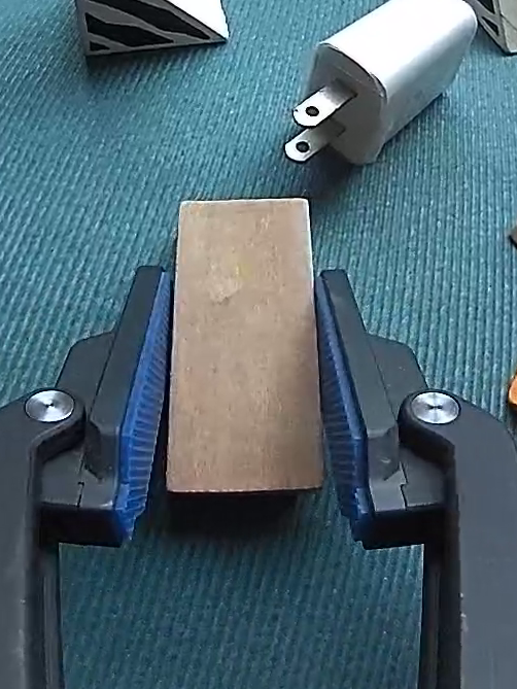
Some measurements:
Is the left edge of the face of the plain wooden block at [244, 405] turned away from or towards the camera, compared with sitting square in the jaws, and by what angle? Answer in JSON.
{"direction": "away", "degrees": 1}
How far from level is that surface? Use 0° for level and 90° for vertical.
5 degrees.
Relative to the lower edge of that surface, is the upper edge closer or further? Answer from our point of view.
Further.
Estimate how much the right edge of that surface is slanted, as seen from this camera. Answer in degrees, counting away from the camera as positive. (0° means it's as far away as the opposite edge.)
1
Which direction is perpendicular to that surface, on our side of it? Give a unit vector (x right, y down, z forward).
[0.03, -0.27, -0.96]
